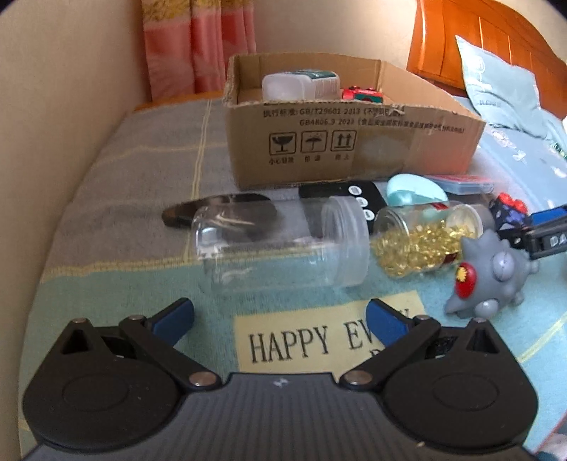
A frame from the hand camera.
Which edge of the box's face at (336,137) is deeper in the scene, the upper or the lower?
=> the lower edge
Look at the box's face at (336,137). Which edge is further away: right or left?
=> the right edge
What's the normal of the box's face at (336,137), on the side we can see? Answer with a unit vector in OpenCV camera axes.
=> (0.17, 0.73, -0.66)
